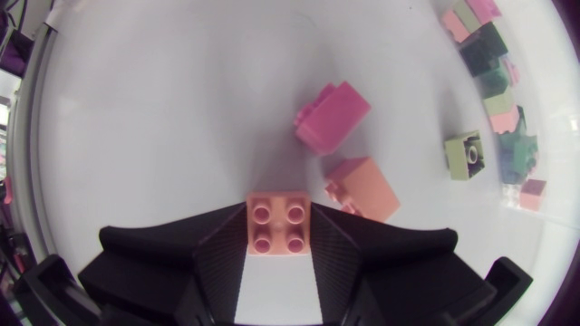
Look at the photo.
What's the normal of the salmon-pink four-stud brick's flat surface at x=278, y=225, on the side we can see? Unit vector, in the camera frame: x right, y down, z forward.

(0.06, 0.02, -1.00)

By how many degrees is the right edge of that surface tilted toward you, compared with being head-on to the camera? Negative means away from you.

0

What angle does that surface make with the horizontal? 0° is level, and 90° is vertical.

3°.

